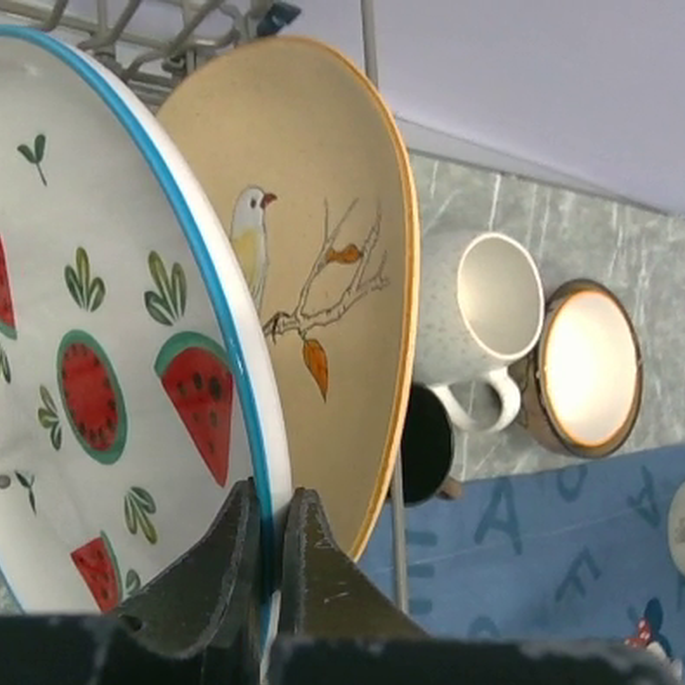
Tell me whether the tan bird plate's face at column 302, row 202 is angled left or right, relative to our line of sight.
left
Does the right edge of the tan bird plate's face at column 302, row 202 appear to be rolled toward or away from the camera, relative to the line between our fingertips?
toward
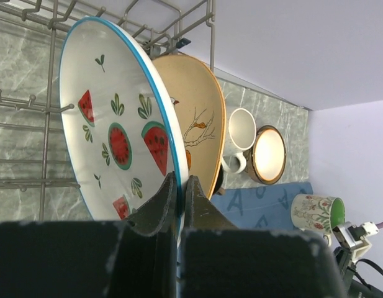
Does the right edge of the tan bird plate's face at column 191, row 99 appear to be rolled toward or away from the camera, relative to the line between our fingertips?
toward
